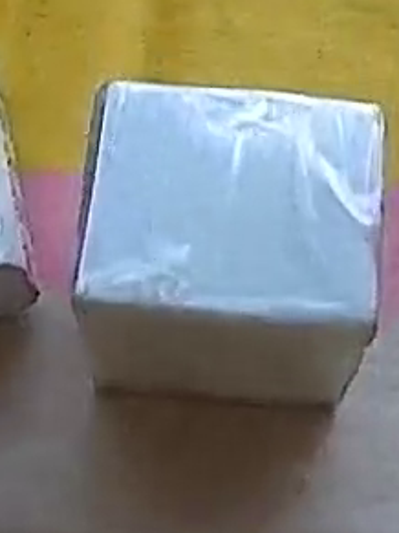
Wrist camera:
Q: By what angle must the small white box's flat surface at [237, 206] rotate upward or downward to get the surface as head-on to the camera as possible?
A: turn it downward by 20°
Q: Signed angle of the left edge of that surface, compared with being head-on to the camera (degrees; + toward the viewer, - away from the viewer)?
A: -1
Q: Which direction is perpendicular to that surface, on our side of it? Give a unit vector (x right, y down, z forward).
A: (-0.04, -0.30, -0.95)
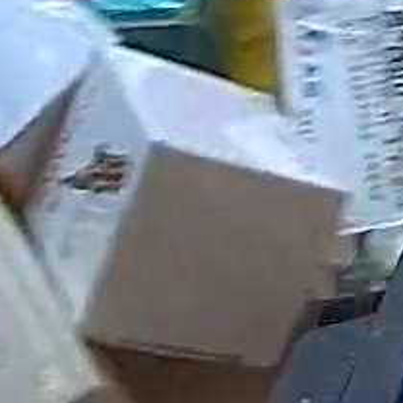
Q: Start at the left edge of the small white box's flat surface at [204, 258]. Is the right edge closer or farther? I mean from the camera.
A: farther
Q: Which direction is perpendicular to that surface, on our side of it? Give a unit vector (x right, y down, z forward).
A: (0.31, 0.45, -0.84)
